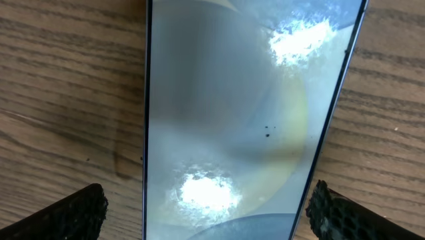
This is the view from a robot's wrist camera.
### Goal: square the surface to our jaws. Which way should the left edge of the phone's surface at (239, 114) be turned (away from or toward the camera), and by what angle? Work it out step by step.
Normal (right, down, forward): (0.00, 0.32, -0.95)
Line between the fingertips: (1.00, 0.01, 0.00)
Result: 0 degrees

